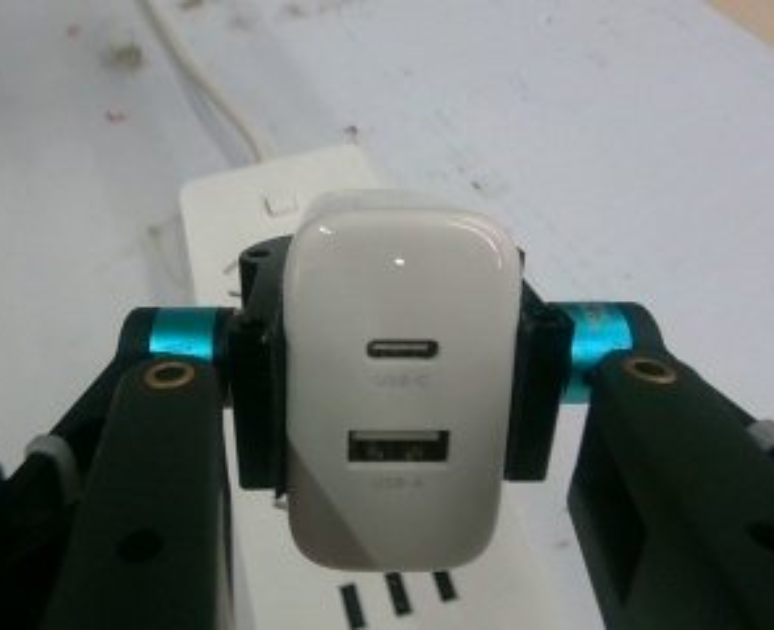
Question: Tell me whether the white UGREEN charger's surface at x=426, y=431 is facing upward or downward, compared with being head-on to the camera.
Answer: down

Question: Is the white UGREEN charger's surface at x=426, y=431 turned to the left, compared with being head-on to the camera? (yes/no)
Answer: no

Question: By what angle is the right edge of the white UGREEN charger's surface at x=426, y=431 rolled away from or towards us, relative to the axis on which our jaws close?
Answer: 1° towards

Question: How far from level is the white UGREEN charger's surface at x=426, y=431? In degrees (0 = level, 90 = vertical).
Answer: 41°

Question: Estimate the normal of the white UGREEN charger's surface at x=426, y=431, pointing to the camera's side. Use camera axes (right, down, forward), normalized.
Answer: (0.09, 0.19, -0.98)

